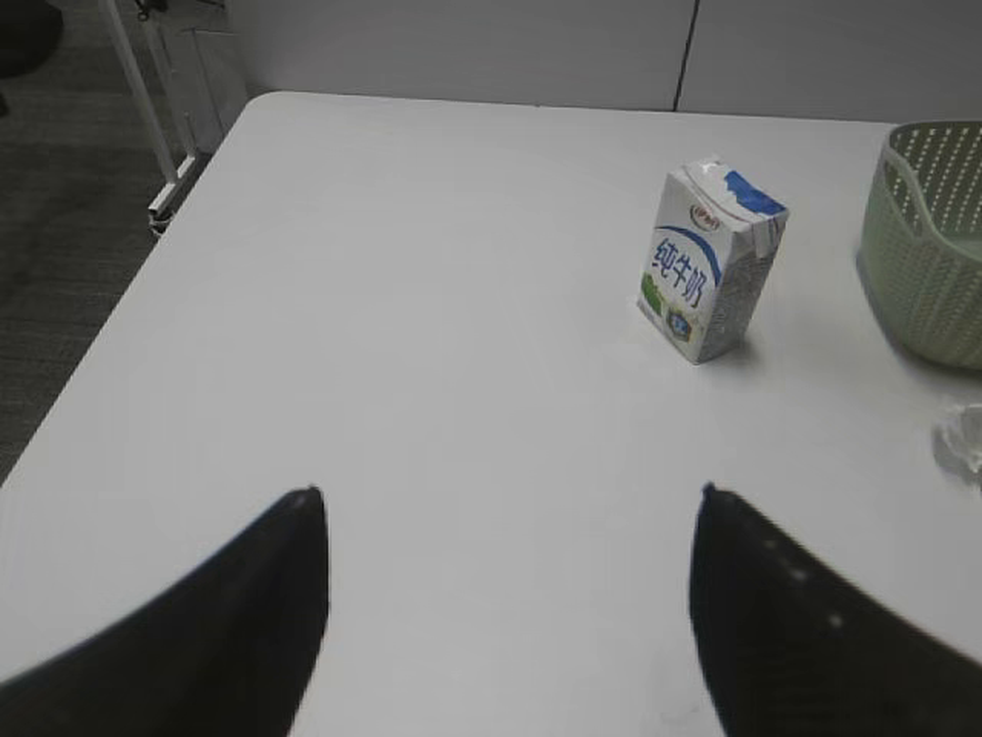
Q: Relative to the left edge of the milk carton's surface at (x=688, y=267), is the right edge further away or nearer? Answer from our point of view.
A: Nearer.
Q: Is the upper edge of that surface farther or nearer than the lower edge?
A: Nearer.
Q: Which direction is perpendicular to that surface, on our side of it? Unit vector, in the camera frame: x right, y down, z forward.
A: [-0.89, 0.26, -0.37]
